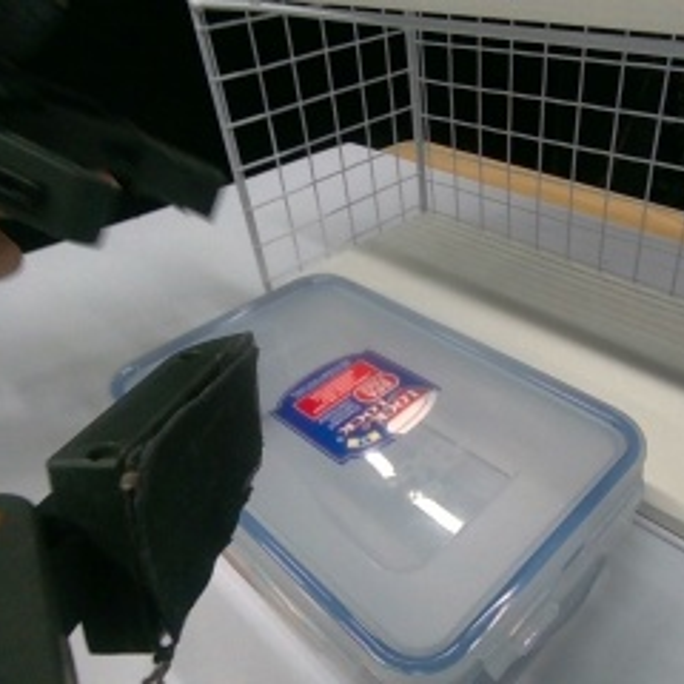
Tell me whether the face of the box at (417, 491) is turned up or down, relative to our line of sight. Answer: up
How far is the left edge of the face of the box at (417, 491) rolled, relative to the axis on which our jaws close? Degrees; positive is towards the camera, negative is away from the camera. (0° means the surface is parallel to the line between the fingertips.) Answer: -3
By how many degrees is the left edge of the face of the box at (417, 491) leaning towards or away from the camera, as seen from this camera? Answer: away by 5°
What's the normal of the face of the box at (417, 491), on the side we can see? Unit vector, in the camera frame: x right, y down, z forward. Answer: [-0.13, -0.81, -0.58]
